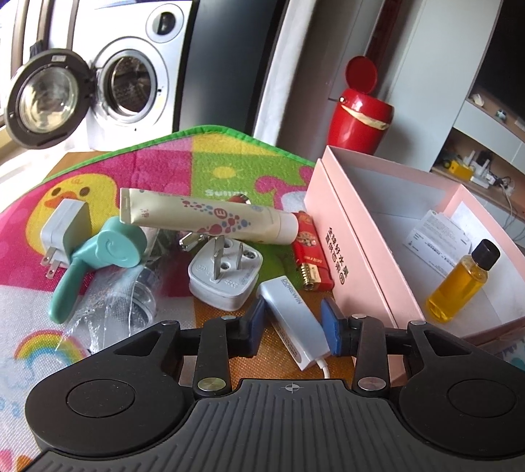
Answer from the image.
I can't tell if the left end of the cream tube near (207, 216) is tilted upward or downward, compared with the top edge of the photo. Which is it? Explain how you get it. Ends: left (118, 204); right (297, 230)
Result: up
